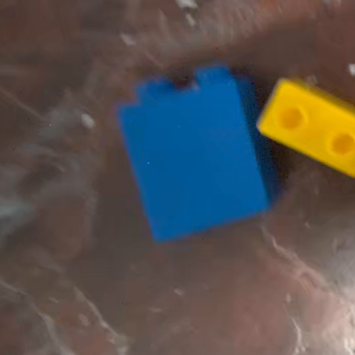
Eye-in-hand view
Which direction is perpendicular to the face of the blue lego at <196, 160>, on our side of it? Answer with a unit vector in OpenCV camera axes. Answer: [-0.39, 0.20, -0.90]
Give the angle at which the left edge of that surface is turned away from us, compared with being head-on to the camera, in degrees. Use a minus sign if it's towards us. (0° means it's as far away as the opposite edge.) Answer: 22
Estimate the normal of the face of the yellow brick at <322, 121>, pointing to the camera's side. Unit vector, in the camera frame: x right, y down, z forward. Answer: [-0.37, 0.16, -0.91]
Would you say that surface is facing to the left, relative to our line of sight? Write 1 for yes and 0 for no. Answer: 1
